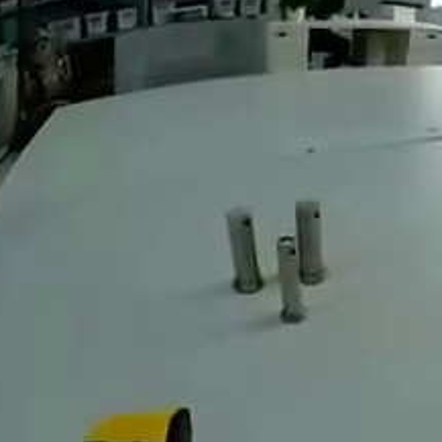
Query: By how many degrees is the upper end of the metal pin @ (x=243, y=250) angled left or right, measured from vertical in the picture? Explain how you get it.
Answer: Ends: upper (x=238, y=208); lower (x=250, y=292)
Result: 8° left
